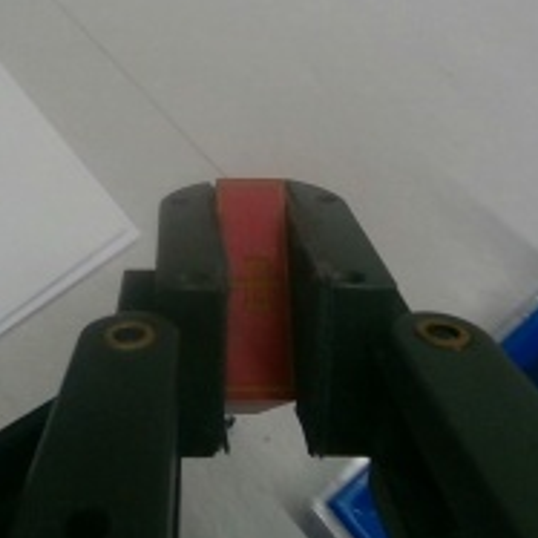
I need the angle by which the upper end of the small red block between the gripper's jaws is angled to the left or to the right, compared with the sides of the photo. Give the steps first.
Ends: upper (256, 178); lower (261, 407)
Result: Left by 1°
